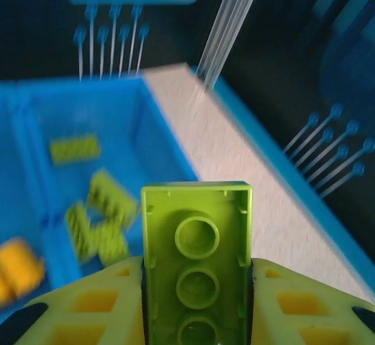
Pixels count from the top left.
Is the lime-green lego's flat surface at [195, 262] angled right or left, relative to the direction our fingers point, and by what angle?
3° right
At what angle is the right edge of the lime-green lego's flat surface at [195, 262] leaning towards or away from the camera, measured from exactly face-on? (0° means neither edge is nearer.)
2° away
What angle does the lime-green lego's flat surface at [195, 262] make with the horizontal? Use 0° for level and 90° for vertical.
40°
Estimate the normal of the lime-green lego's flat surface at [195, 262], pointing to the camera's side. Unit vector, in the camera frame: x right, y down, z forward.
x=0.00, y=0.03, z=-1.00
